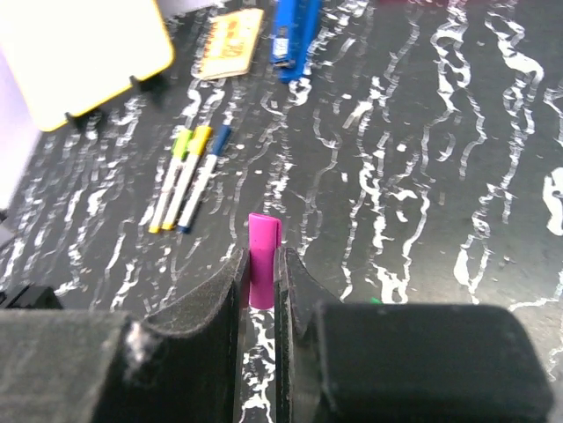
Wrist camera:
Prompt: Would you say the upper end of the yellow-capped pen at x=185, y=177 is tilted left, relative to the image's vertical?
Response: nope

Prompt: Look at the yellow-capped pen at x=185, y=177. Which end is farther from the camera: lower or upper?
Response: the upper end

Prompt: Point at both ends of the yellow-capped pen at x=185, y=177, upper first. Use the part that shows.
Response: x=205, y=125 and x=166, y=230

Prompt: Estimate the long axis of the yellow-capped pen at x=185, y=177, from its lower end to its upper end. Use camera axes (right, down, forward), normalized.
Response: x=0.28, y=-0.93, z=0.23

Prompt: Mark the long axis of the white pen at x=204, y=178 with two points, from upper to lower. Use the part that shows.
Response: x=227, y=125 and x=180, y=231

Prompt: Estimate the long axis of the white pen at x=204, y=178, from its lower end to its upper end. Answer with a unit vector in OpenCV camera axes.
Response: x=0.37, y=-0.92, z=0.16

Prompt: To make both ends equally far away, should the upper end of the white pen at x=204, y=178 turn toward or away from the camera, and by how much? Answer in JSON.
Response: {"turn": "toward", "degrees": 10}

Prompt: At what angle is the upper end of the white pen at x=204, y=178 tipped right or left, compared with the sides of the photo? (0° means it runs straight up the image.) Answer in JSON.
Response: {"direction": "right", "degrees": 24}

